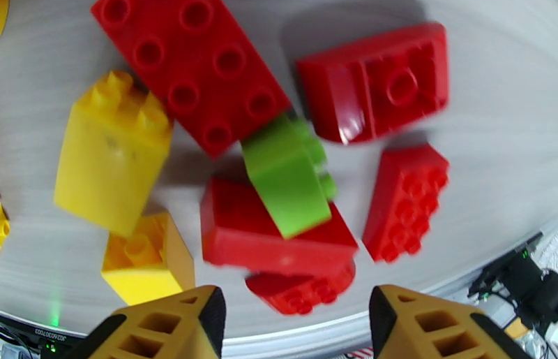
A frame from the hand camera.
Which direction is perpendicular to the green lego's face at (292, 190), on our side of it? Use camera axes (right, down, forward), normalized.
(0.23, 0.55, -0.80)
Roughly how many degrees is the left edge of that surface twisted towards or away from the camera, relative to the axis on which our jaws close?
Towards the camera by 15 degrees
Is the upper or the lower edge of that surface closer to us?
The upper edge
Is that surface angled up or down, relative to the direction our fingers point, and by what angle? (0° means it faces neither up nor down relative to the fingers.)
Down by 4 degrees
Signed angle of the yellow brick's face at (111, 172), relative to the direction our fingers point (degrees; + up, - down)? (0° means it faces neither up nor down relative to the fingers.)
-4
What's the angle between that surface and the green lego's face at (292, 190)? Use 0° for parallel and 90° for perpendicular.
0 degrees
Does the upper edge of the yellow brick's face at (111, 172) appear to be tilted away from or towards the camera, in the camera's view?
Towards the camera
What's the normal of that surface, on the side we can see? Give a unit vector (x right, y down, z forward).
(0.24, 0.55, -0.80)
